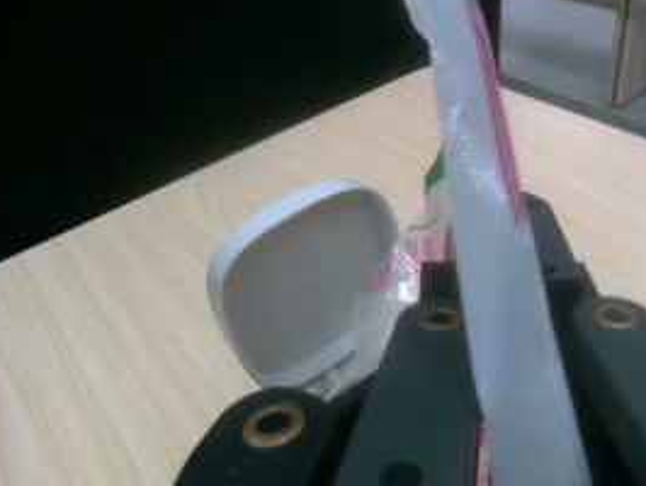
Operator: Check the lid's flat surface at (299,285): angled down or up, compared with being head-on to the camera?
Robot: Down.
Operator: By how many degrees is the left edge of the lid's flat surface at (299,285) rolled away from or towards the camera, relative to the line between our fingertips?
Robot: Towards the camera by 45 degrees.
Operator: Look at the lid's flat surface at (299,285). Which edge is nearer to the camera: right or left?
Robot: The left edge.
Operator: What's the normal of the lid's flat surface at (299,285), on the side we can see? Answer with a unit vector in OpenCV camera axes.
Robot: x=0.56, y=0.43, z=-0.71
